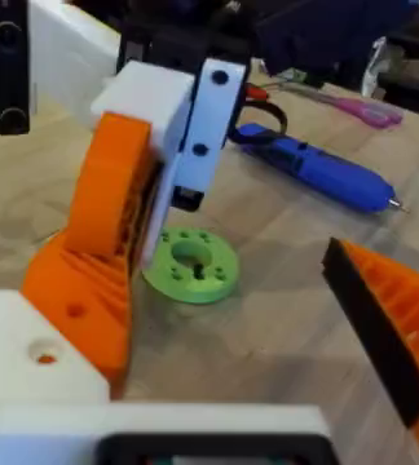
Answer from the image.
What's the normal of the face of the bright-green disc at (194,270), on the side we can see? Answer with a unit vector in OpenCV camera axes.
(0.24, -0.77, -0.59)
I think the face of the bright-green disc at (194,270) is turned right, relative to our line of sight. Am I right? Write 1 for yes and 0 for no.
1
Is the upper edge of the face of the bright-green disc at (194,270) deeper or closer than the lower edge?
Deeper
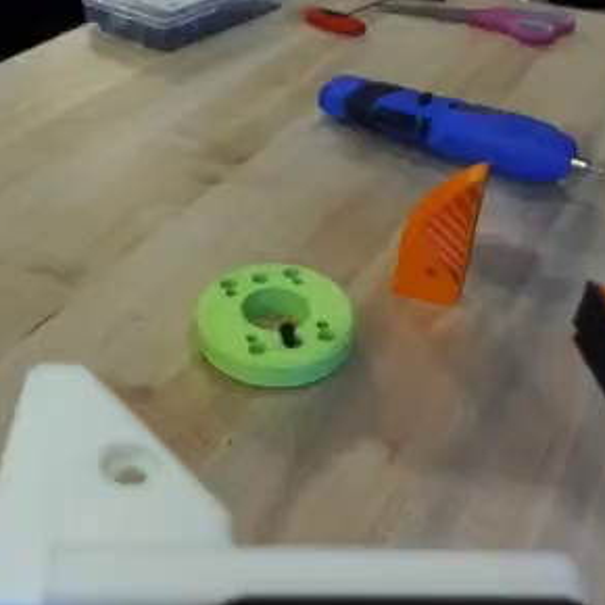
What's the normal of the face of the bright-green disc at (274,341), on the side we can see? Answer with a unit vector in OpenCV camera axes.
(0.04, -0.77, -0.64)
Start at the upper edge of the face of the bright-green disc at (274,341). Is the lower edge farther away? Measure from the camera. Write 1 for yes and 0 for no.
0
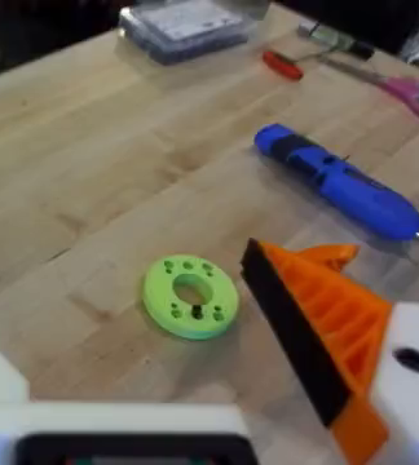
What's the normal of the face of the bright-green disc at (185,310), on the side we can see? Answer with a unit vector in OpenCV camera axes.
(0.29, -0.66, -0.70)
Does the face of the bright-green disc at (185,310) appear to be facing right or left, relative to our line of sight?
Right
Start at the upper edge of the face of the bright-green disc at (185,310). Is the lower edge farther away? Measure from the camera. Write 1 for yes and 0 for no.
0
